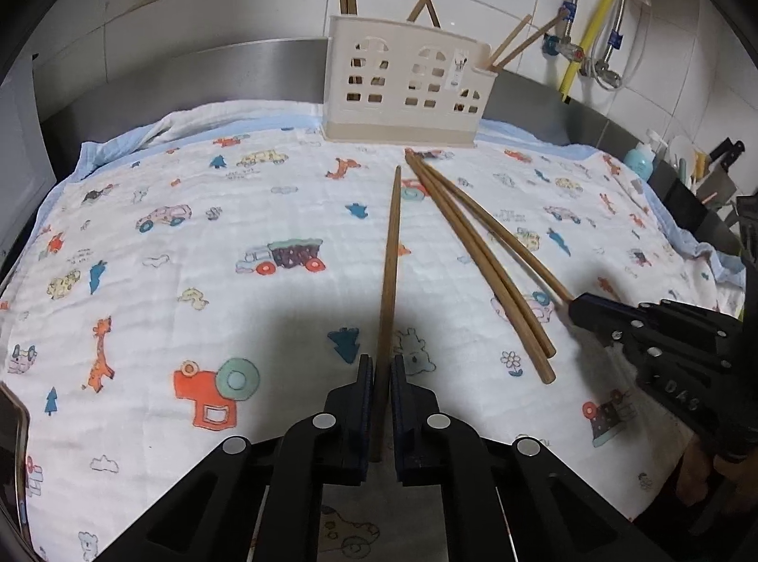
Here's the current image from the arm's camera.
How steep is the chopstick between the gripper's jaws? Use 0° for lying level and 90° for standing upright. 0°
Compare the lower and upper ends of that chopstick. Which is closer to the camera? The lower end
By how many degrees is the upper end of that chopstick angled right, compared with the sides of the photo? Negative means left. 5
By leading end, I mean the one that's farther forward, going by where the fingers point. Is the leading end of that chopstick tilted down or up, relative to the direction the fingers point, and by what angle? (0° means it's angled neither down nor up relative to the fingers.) 36° up
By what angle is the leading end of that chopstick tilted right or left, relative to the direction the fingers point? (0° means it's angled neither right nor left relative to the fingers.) 6° right
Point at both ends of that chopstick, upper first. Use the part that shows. x=398, y=165 and x=374, y=461
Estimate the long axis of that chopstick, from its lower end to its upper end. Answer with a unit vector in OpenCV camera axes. [0.08, -0.75, 0.65]
